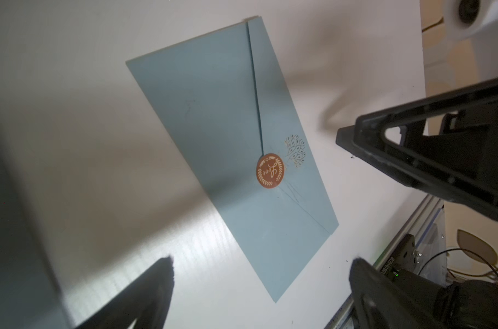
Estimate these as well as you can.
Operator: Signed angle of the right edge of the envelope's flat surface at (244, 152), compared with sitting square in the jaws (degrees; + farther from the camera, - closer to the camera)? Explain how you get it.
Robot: Normal (right, down, forward): (0.47, 0.06, -0.88)
Line between the fingertips: (1.00, 0.00, -0.07)
Result: 32
